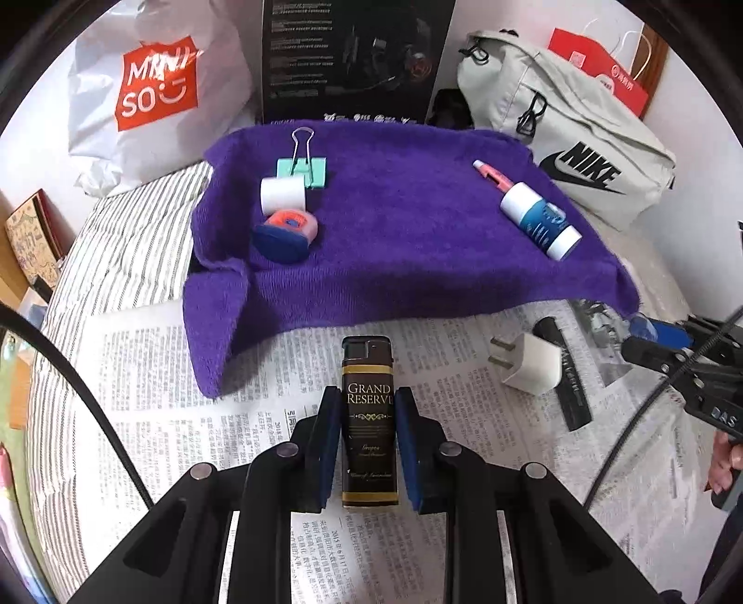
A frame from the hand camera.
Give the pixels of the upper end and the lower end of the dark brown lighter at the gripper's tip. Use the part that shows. x=365, y=335 and x=371, y=506
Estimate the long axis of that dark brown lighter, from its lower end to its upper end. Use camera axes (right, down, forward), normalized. (-0.04, -0.85, 0.53)
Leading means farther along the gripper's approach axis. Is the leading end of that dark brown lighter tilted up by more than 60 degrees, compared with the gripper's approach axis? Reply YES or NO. NO
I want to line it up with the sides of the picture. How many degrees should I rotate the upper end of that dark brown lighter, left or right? Turn it 2 degrees right
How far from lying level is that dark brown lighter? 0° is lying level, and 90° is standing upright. 3 degrees
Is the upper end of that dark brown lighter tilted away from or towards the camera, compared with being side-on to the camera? Away
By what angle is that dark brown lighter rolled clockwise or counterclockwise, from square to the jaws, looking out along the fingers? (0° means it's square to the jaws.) 2 degrees counterclockwise
